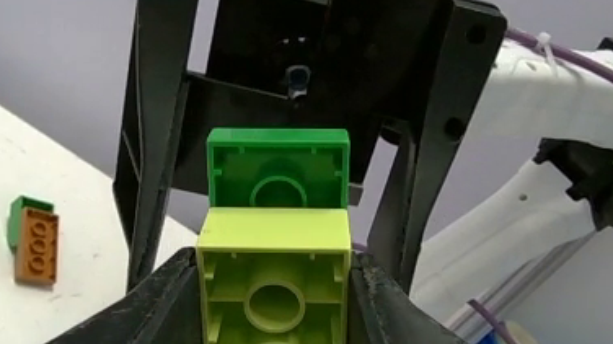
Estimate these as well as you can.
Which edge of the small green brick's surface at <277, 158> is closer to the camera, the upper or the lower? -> Upper
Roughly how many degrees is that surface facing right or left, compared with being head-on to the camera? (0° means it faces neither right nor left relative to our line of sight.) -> 4° left
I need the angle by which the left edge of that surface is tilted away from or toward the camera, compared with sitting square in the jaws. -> 2° away
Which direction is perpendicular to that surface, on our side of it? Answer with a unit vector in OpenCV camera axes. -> [-0.03, 0.41, -0.91]
